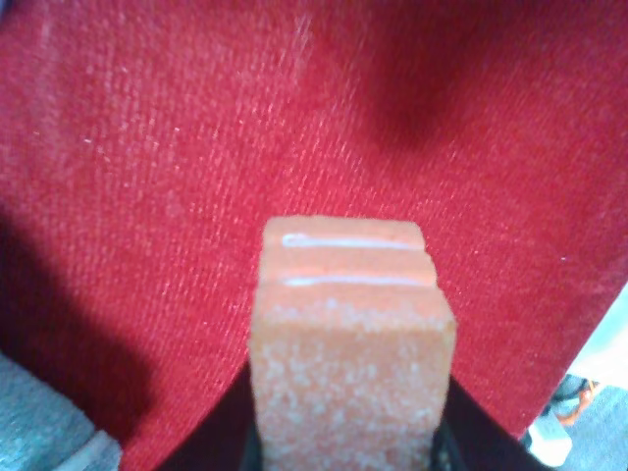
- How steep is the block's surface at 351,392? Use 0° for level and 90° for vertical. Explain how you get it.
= Normal (right, down, forward): [0.02, 0.42, -0.91]
Up: [0.10, 0.54, -0.84]
Result: 10 deg.
